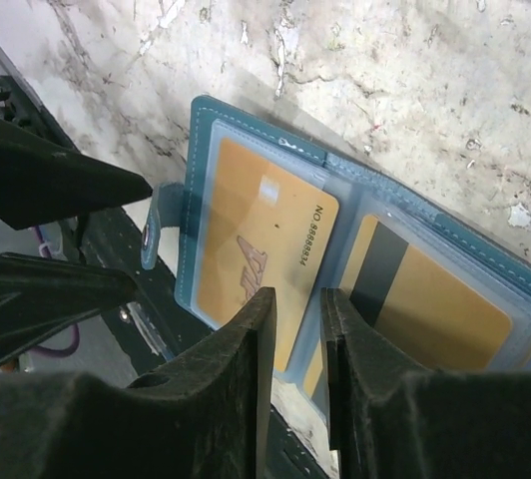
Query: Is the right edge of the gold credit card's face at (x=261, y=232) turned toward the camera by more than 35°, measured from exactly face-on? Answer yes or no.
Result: Yes
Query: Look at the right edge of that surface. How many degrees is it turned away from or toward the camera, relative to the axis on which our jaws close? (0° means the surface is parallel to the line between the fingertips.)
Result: 37° toward
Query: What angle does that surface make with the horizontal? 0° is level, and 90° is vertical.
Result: 8°
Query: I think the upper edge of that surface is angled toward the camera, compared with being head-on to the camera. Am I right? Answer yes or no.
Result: Yes
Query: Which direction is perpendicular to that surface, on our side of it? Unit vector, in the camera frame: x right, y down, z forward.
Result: (-0.68, 0.26, -0.69)
